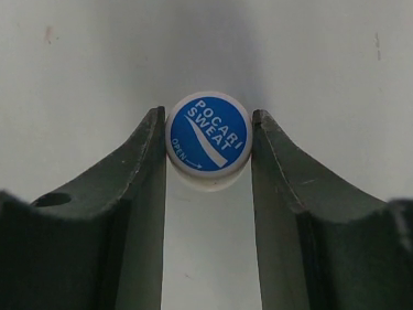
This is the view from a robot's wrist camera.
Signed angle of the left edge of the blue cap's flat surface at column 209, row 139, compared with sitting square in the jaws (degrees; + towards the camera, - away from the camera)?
-2
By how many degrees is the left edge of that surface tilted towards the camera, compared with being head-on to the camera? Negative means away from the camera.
-3
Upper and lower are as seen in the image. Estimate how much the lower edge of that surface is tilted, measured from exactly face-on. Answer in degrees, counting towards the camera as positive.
8
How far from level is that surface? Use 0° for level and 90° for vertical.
23 deg
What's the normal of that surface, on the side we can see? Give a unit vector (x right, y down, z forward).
(-0.06, -0.11, -0.99)
